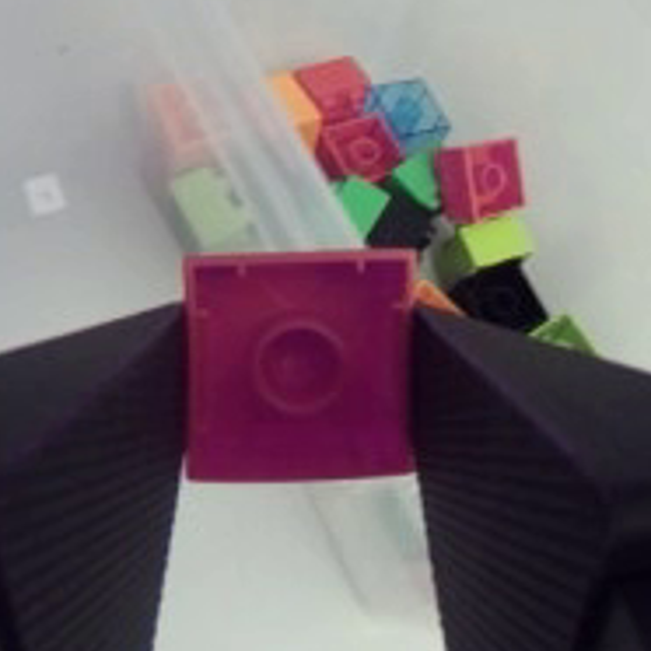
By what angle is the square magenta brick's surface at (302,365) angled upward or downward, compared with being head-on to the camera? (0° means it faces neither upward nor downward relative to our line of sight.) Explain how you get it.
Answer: Normal (right, down, forward): (0.04, 0.07, -1.00)
Result: 7 deg down.
